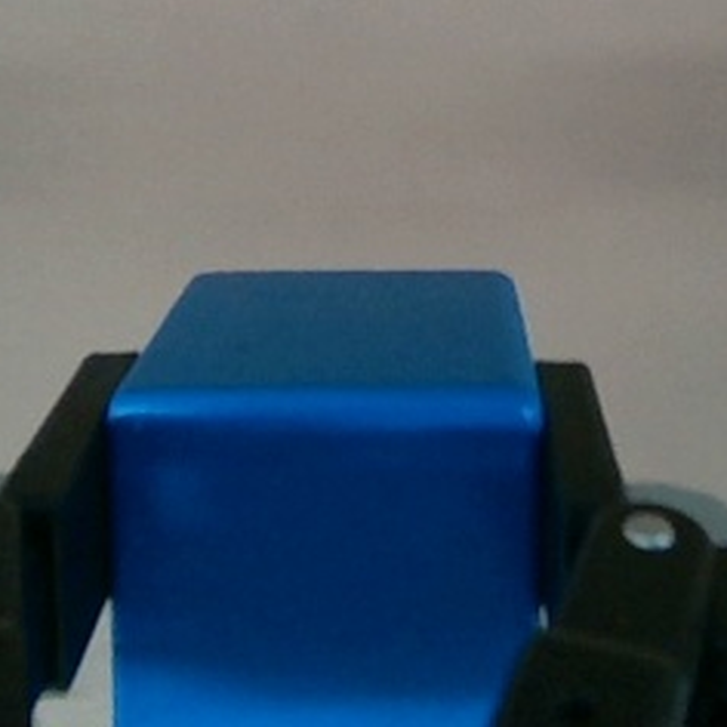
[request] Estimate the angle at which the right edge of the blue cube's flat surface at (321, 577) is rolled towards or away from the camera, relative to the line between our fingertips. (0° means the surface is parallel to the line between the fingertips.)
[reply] 1° towards
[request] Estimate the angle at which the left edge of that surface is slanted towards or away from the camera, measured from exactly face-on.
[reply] 5° away
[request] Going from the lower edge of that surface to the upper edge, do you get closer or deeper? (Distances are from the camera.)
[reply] closer
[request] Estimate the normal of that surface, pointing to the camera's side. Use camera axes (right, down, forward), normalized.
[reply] [-0.05, 0.32, -0.95]
